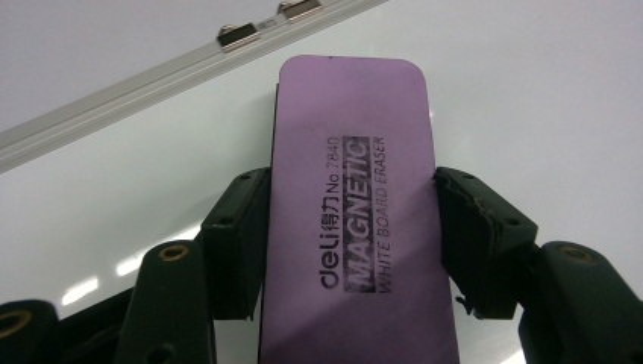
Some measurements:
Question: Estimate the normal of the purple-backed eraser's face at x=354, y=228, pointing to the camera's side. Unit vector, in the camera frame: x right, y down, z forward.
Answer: x=0.05, y=-0.37, z=-0.93

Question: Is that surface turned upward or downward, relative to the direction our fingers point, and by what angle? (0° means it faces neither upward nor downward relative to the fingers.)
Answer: Up by 39 degrees.

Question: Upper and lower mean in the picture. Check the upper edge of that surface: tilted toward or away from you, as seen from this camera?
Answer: Away.

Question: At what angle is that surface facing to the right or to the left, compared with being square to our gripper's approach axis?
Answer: Right by 4 degrees.

